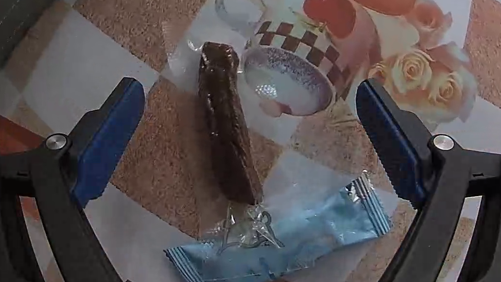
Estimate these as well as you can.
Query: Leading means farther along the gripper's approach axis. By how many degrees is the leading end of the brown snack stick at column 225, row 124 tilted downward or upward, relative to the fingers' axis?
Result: 56° up
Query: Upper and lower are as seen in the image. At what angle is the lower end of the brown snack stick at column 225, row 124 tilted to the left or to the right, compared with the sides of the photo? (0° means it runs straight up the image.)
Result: 10° right
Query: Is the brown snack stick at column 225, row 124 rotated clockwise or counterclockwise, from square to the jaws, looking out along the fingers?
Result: CCW
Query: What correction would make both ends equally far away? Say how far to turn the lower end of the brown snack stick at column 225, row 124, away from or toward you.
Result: Turn it 5° toward me
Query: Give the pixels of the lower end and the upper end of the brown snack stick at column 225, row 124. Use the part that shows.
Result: column 241, row 206 and column 212, row 41
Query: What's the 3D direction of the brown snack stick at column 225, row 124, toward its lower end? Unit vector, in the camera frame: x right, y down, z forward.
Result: x=0.17, y=0.97, z=0.14
